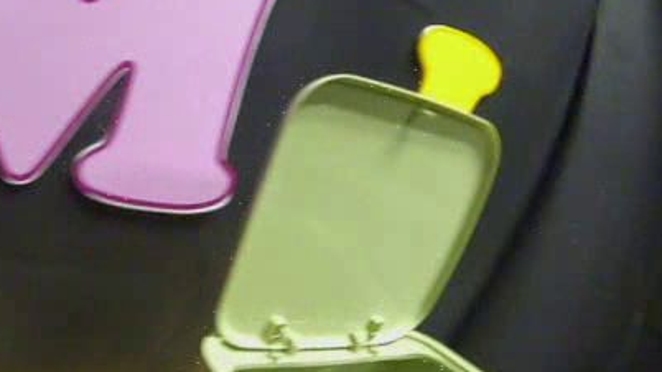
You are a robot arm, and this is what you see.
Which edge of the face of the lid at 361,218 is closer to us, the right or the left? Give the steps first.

Normal (right, down, forward): x=0.56, y=0.30, z=-0.77
Result: the left edge

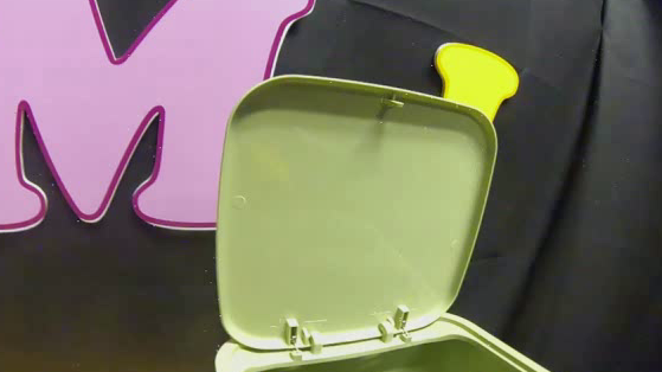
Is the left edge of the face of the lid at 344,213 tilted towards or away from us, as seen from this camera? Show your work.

Normal (right, down, forward): x=0.38, y=0.23, z=-0.90
Result: towards us

